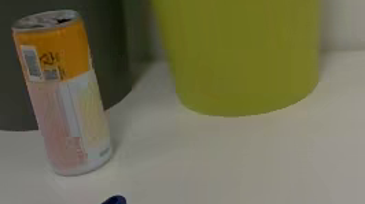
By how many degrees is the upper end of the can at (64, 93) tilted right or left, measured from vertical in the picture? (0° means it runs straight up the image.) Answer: 13° left
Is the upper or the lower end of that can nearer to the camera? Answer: the upper end
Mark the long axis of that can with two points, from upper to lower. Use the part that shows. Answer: (45, 11) and (83, 173)
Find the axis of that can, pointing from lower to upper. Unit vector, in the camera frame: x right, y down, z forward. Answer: x=-0.15, y=-0.91, z=-0.39
